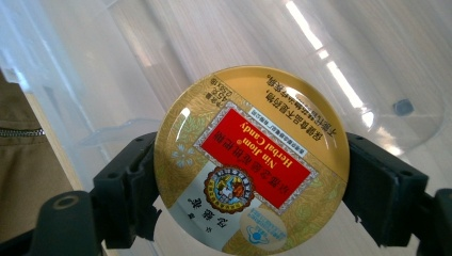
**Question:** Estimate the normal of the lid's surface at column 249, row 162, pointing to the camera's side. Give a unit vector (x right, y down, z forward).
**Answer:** x=-0.04, y=0.10, z=-0.99

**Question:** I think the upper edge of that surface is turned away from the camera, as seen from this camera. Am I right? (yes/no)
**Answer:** No

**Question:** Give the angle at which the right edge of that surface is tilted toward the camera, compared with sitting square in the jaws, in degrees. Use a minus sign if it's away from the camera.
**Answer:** 3

